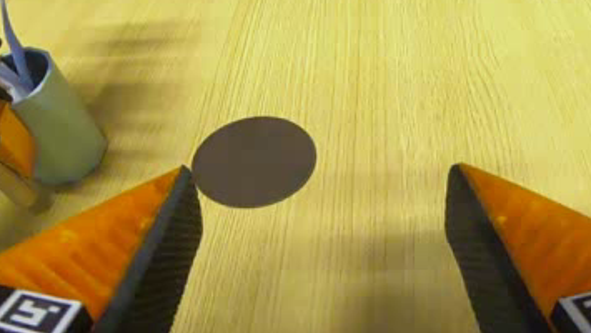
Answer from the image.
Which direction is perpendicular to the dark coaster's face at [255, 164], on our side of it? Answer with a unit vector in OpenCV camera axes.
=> x=-0.19, y=-0.54, z=-0.82
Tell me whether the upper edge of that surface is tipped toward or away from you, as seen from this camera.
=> Away.
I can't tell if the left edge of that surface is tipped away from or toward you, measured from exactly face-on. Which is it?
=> Away.
